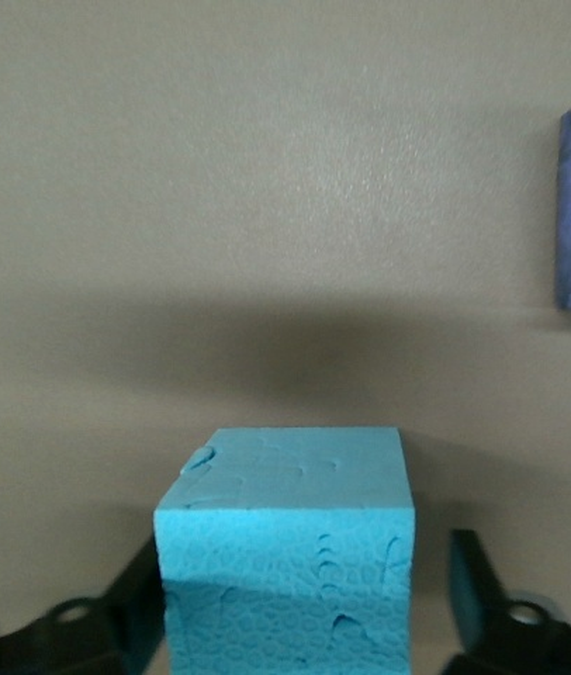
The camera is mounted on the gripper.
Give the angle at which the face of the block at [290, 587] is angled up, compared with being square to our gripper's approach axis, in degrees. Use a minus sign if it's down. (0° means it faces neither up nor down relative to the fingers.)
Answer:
-4
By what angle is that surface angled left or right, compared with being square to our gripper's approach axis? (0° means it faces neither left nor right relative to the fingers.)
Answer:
Right by 2°
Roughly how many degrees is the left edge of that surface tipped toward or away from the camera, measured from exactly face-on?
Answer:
Away by 4°
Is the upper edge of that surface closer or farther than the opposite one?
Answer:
Closer
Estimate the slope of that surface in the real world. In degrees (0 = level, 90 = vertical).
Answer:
1°
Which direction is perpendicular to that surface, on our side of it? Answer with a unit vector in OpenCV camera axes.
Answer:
x=-0.09, y=0.14, z=-0.99
